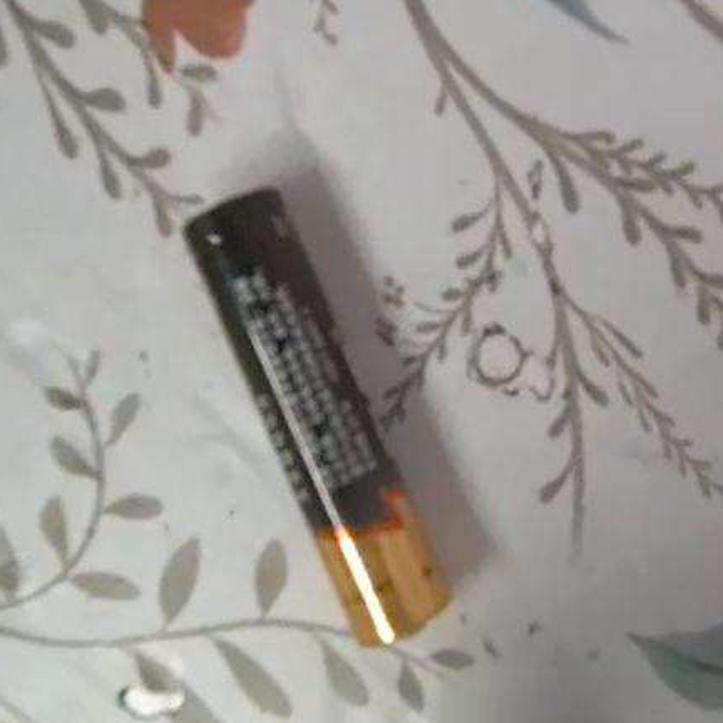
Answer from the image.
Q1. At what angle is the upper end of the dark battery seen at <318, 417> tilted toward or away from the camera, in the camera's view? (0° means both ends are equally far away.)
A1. Toward by 2 deg

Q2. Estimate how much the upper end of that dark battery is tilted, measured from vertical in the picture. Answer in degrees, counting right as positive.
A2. -23

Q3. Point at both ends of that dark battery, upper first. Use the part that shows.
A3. <225, 202> and <411, 630>

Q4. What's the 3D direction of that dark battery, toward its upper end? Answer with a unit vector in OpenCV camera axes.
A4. x=-0.41, y=-0.91, z=-0.01

